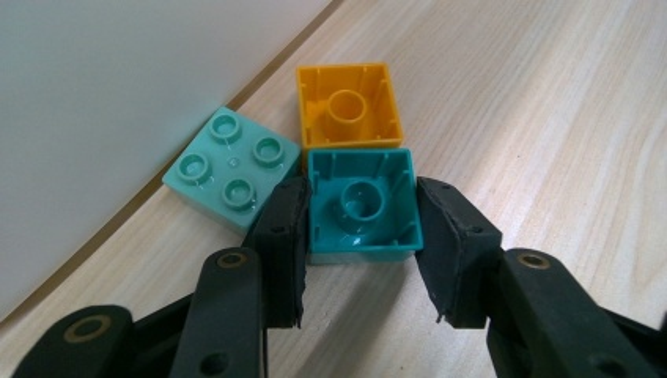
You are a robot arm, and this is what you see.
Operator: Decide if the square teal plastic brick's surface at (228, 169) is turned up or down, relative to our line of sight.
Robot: up
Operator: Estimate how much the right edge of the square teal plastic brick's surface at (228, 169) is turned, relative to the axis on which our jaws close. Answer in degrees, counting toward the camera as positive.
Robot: -2
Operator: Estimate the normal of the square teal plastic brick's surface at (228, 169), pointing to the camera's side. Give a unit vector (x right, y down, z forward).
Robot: x=0.04, y=-0.36, z=-0.93
